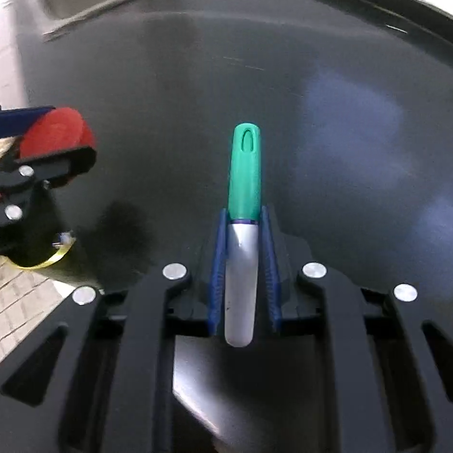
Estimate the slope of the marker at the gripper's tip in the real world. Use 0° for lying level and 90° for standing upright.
14°
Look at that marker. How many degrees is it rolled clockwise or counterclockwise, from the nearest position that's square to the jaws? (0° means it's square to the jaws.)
3° CW
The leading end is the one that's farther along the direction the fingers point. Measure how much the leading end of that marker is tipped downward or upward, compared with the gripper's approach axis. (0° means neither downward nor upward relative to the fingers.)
49° up
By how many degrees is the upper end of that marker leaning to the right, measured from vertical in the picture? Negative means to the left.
2
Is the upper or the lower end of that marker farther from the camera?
Upper
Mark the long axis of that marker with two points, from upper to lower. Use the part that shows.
247,123 and 239,346
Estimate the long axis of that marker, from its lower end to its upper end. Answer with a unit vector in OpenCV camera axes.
[0.06, -0.98, 0.17]
